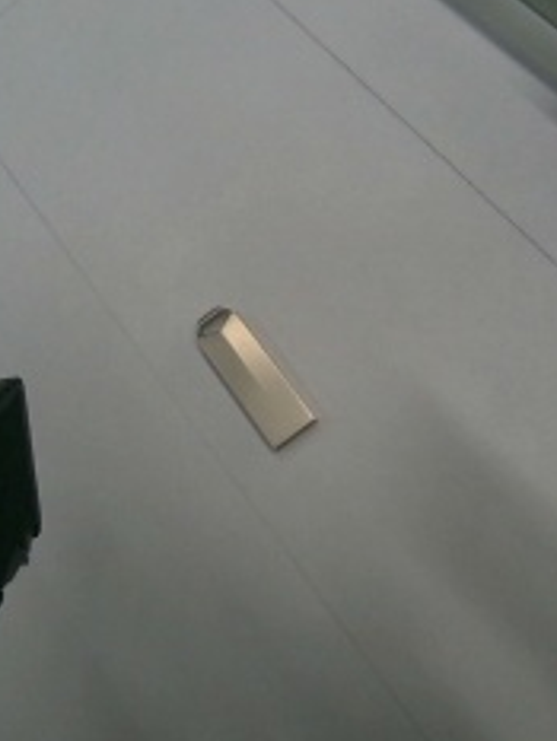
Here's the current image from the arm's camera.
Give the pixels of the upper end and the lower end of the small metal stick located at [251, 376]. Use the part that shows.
[205, 314] and [296, 437]
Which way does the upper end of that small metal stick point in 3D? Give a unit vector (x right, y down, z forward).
(-0.57, -0.75, 0.35)
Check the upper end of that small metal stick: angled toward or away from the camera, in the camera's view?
away from the camera
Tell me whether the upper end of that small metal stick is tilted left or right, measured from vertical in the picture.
left
